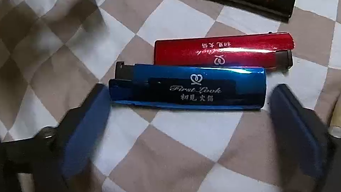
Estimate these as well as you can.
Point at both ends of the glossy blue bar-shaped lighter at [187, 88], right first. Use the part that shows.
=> [265, 89] and [109, 82]
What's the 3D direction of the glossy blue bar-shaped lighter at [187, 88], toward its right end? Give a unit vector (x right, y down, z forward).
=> (0.99, 0.06, -0.11)
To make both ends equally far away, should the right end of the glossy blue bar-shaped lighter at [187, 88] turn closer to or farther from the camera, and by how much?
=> turn it farther from the camera by 2 degrees
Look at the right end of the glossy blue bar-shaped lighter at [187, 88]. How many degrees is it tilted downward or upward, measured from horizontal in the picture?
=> downward by 3 degrees
